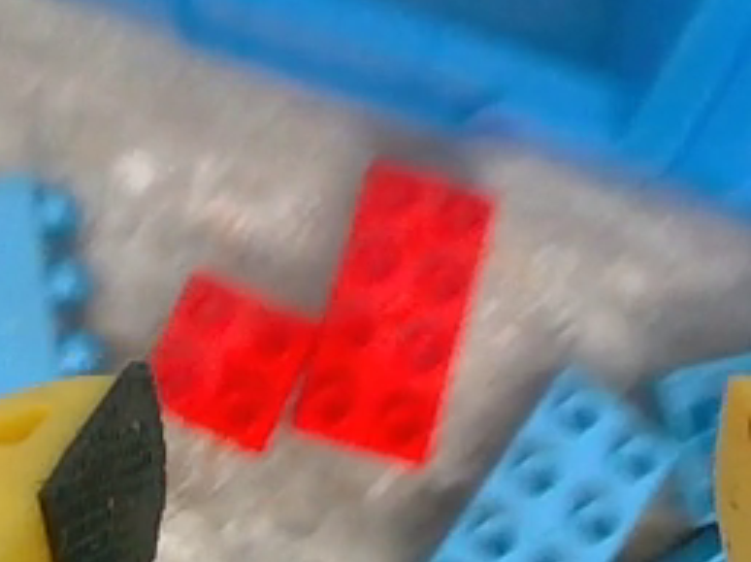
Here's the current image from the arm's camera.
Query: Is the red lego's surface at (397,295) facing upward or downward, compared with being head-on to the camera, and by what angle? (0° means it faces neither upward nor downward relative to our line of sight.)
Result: Up by 4 degrees
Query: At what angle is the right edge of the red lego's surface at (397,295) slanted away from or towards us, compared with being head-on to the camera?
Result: Away by 6 degrees
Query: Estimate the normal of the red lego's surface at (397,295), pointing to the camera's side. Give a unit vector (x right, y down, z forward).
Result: [0.09, -0.07, -0.99]
